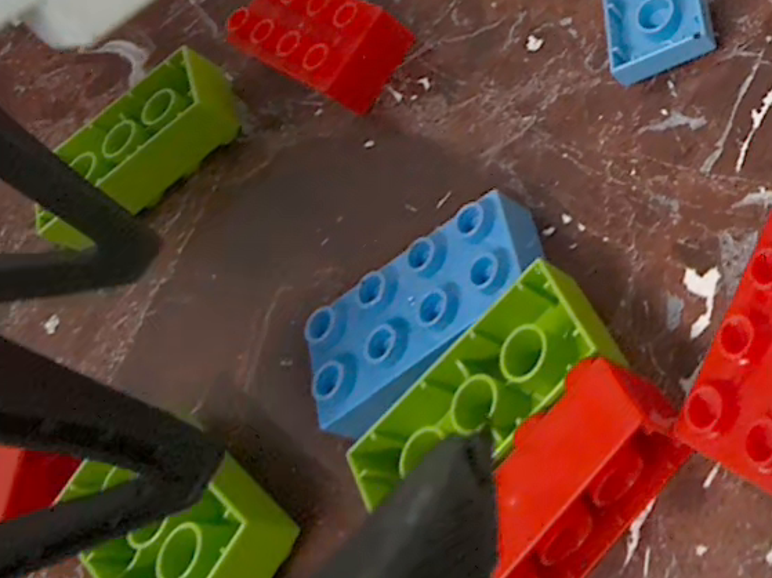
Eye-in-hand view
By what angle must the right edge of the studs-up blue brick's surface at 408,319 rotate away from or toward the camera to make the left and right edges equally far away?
Turn it away from the camera by 40°

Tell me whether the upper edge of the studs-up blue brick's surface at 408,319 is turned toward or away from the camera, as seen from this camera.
Away

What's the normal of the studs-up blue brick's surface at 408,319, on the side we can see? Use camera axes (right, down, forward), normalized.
[-0.63, -0.30, -0.72]

